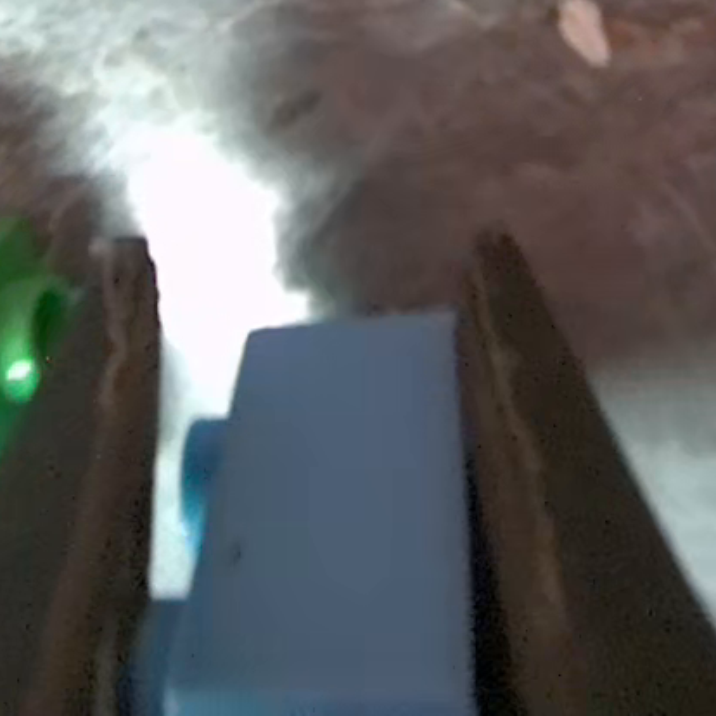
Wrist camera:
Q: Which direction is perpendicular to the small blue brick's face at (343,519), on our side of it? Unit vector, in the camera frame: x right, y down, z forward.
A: [-0.07, -0.79, -0.60]
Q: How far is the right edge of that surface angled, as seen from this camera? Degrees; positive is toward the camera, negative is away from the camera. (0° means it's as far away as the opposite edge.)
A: 6
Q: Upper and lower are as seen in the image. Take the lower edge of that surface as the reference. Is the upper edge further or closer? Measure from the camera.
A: further
